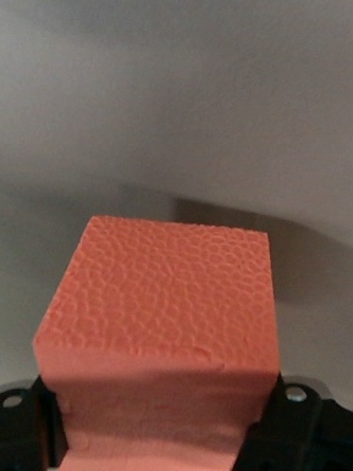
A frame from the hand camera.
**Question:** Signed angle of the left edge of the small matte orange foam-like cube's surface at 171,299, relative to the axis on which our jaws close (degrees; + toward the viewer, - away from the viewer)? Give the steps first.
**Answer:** Normal (right, down, forward): x=0.02, y=-0.73, z=-0.68
Line between the fingertips: x=1.00, y=-0.01, z=-0.04
Result: 3

